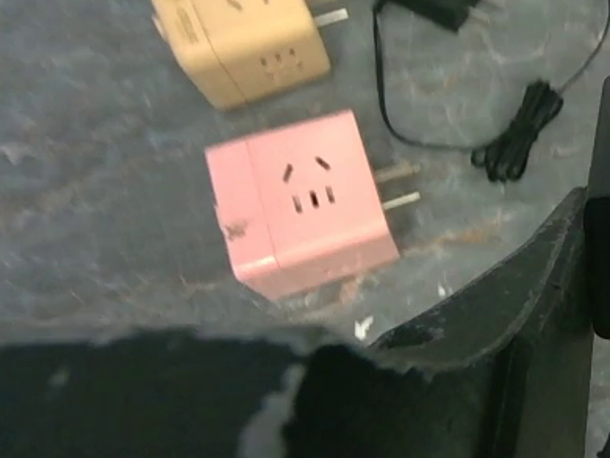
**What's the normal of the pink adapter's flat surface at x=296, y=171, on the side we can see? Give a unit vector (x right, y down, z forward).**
x=-0.20, y=-0.26, z=-0.95

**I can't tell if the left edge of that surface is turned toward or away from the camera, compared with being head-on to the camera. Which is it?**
away from the camera

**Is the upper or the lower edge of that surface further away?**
the upper edge

